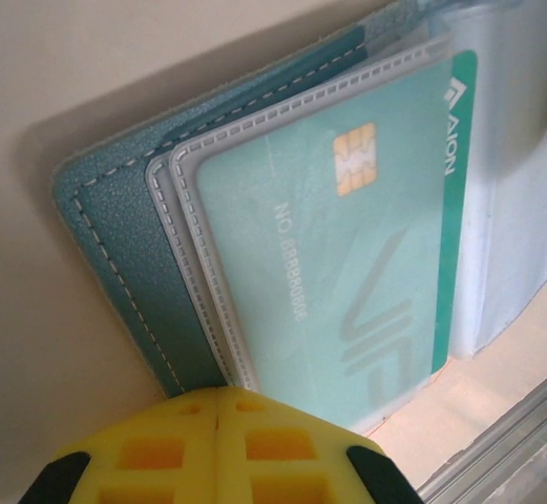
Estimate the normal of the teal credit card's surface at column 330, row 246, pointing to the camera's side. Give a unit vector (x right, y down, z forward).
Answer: [0.54, 0.40, -0.74]
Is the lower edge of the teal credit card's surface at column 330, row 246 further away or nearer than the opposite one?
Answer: Further away.
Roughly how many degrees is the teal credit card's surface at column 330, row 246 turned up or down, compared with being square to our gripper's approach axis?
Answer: Down by 1°.
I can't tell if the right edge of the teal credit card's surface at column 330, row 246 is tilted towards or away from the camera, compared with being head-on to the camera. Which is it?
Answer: Away from the camera.
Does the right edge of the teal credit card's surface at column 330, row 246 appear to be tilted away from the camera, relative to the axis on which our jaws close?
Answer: Yes.
